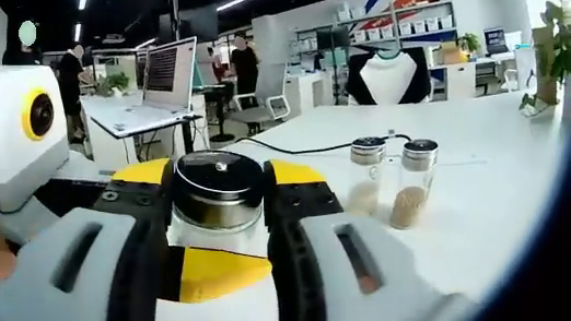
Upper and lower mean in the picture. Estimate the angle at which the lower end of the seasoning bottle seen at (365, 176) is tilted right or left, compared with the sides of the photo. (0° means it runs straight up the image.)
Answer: 6 deg left.
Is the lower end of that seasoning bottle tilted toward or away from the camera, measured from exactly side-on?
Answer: Away from the camera.
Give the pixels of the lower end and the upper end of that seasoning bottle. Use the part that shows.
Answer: (359, 214) and (367, 137)
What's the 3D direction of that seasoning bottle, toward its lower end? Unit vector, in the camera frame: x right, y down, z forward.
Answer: (0.06, 0.92, 0.39)
